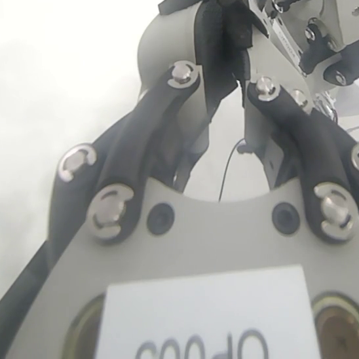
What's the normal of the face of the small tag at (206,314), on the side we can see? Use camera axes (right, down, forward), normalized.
[-0.13, -0.47, -0.87]
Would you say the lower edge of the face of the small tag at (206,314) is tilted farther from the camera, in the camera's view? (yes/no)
No
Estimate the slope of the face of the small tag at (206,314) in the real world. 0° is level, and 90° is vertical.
48 degrees
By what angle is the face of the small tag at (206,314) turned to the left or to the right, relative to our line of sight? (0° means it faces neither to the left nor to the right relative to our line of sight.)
4 degrees left
